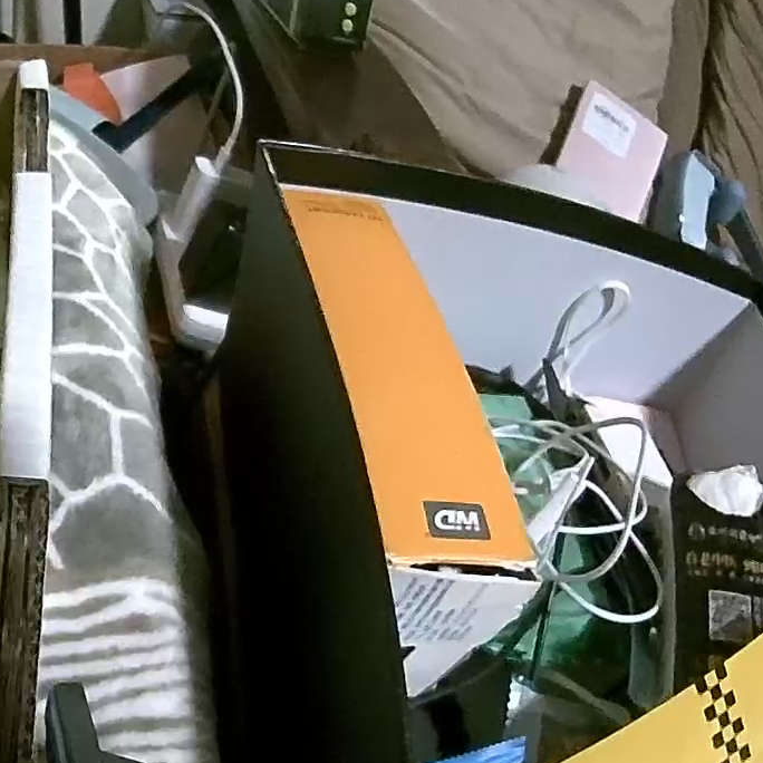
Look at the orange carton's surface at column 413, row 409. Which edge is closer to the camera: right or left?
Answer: Left.
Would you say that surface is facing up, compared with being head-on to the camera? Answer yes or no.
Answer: Yes.
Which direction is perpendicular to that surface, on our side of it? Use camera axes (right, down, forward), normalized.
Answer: [0.32, -0.72, -0.62]
